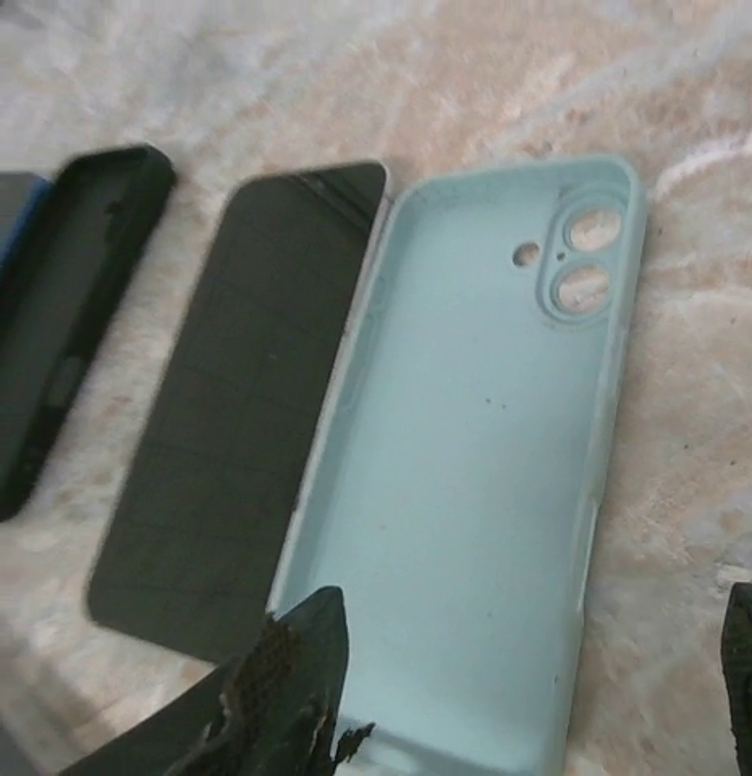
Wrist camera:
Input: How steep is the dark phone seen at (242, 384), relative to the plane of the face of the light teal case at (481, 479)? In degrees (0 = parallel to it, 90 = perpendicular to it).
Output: 2 deg
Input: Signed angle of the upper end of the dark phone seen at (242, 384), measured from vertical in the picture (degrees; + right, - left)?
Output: 19
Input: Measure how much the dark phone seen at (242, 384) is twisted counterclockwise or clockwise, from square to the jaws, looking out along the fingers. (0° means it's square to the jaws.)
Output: clockwise by 16 deg
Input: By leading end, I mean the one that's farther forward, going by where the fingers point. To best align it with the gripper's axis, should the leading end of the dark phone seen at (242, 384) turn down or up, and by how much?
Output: turn it down by 48 deg
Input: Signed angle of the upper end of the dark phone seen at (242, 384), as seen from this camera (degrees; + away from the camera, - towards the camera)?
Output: 11
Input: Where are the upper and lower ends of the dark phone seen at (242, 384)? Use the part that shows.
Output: (327, 140) and (153, 651)
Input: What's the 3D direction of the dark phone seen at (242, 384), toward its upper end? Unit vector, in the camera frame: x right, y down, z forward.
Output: x=0.26, y=-0.94, z=0.22
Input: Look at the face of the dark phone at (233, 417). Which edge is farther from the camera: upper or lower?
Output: upper
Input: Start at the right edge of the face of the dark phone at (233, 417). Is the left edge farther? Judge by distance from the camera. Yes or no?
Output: yes
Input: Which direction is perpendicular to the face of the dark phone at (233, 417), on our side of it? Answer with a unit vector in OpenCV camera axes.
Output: x=-0.57, y=-0.33, z=-0.75
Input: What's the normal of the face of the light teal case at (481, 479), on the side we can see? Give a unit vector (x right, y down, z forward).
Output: x=-0.56, y=-0.36, z=-0.75
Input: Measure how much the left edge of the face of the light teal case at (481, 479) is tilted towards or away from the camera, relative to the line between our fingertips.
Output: away by 21 deg
